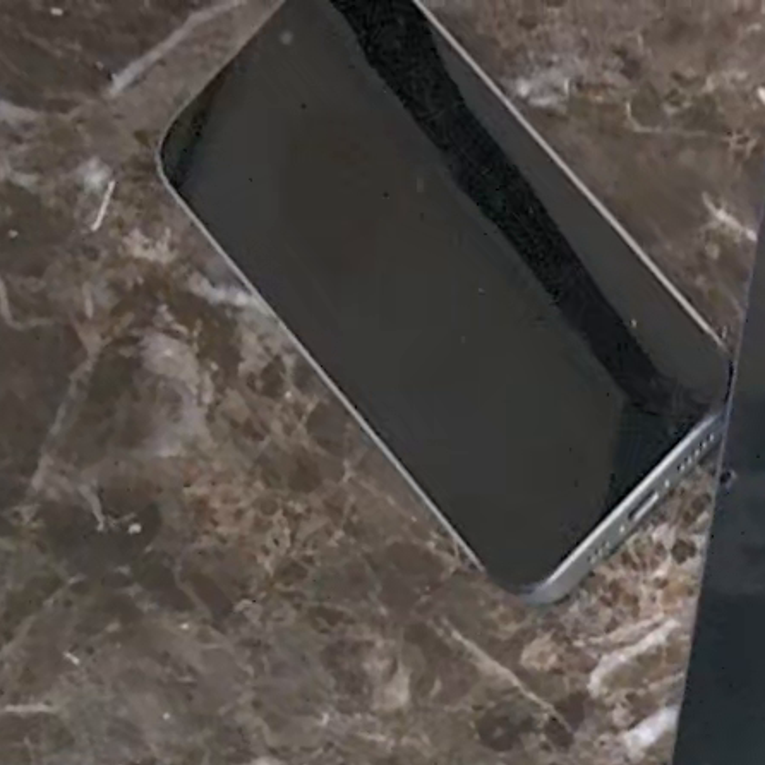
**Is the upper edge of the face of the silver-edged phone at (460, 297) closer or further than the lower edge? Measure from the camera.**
Further

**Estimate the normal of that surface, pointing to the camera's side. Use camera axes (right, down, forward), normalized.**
(-0.54, -0.46, -0.71)

